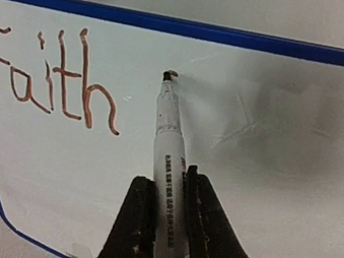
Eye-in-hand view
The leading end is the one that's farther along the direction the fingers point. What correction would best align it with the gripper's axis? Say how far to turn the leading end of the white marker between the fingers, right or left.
Turn it 1° right
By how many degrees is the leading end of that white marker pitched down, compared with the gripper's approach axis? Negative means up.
7
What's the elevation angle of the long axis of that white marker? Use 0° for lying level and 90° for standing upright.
29°
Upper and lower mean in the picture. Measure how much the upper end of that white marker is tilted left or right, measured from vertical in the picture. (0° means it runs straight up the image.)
2° left
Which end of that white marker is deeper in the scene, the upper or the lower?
Upper
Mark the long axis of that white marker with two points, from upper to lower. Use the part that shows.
(167, 71) and (172, 257)
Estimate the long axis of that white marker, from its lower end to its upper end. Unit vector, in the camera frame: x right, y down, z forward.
[-0.02, -0.61, 0.79]
